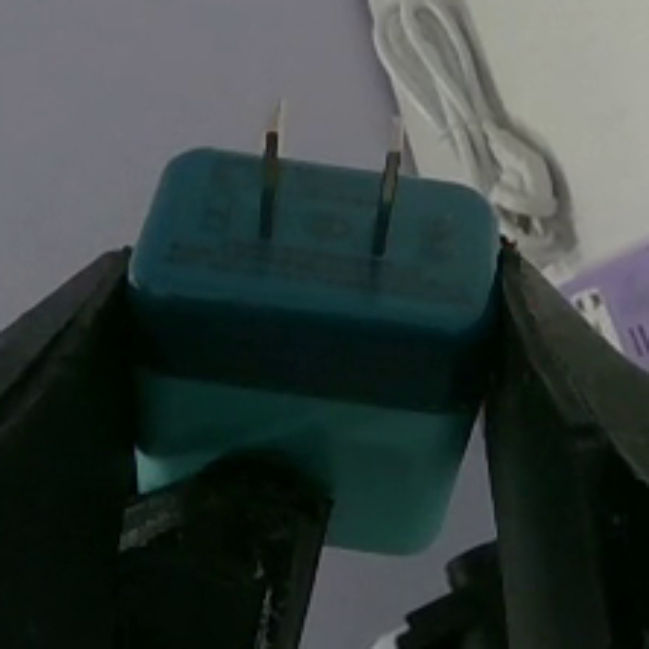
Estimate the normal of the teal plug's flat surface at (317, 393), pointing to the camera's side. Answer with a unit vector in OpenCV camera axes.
(-0.08, 0.71, -0.70)
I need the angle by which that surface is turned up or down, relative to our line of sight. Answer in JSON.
{"direction": "down", "degrees": 49}
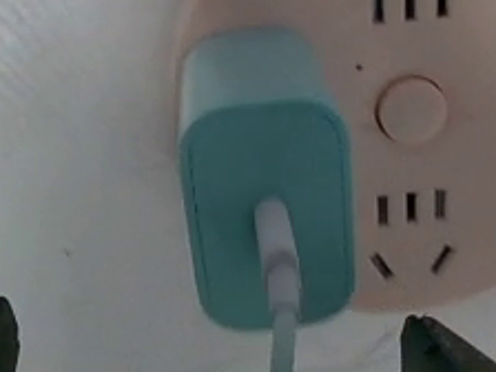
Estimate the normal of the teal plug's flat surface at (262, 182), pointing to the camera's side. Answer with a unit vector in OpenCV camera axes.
(0.09, 0.40, -0.91)
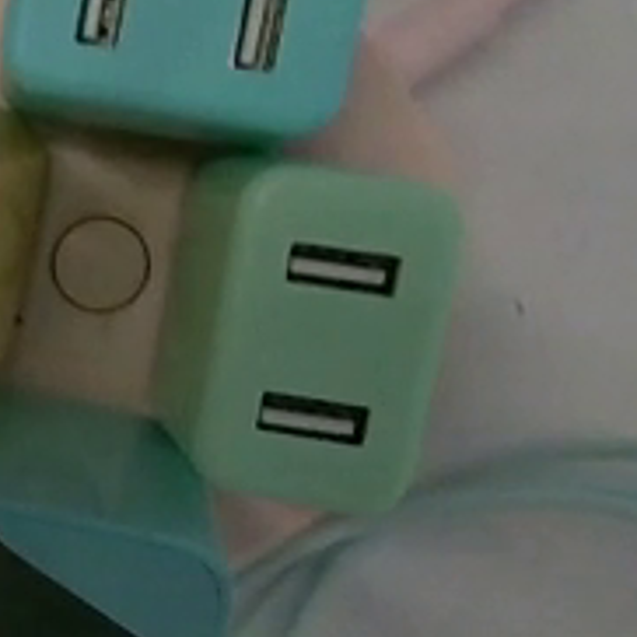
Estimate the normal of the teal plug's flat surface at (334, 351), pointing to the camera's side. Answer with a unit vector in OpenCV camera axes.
(0.19, 0.15, -0.97)
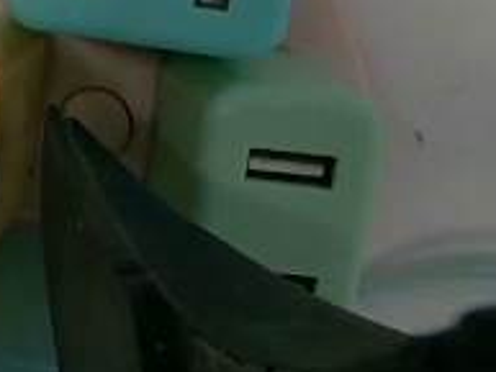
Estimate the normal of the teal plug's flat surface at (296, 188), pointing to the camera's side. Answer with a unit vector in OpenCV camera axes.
(0.20, 0.26, -0.95)
